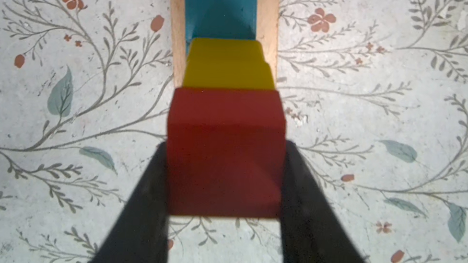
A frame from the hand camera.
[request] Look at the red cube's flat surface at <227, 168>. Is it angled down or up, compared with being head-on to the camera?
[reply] Down.
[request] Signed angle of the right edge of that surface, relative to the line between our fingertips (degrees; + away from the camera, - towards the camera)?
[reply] -1
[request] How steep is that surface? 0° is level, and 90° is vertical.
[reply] 2°.
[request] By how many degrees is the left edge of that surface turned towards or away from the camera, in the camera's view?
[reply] 0°.
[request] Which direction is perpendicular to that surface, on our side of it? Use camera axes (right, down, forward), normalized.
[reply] x=0.02, y=0.60, z=-0.80
